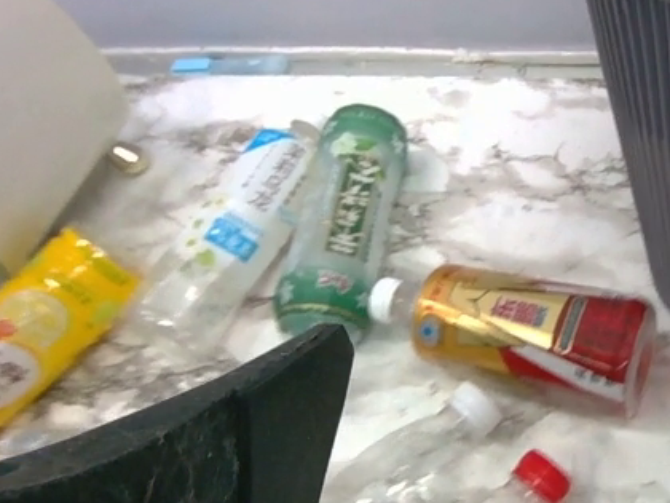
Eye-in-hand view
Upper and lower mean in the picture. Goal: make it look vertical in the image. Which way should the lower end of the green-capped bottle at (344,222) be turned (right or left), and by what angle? Turn it right by 17 deg.
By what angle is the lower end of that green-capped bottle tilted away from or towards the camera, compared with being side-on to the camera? Towards by 33 deg.
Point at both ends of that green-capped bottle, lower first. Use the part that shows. (309,338) and (379,108)
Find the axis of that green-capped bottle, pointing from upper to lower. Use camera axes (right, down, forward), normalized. x=-0.24, y=0.83, z=-0.50
